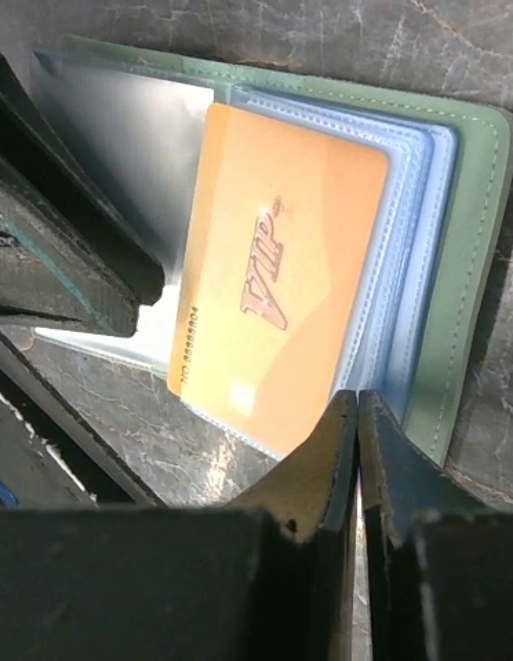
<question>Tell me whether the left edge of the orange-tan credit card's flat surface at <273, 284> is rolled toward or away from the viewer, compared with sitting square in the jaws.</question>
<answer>Away</answer>
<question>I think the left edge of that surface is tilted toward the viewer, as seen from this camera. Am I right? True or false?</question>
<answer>False</answer>
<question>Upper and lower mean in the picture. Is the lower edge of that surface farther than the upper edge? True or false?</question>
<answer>True</answer>
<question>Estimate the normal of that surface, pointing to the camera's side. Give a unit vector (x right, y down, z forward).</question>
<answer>x=-0.63, y=0.22, z=-0.74</answer>
